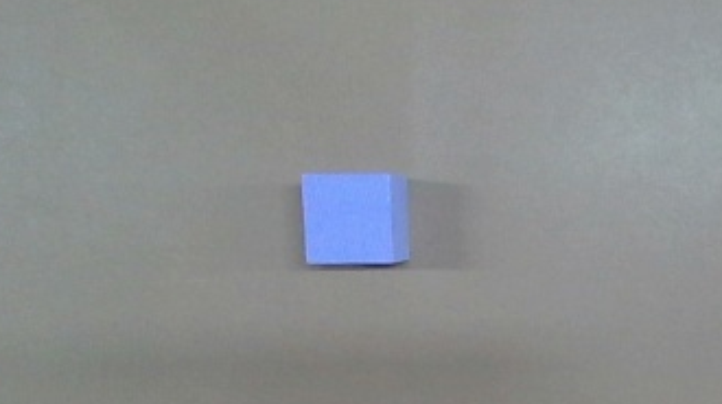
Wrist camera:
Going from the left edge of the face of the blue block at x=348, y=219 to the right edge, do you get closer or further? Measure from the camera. Closer.
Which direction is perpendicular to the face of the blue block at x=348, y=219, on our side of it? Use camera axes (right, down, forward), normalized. (-0.23, -0.01, -0.97)
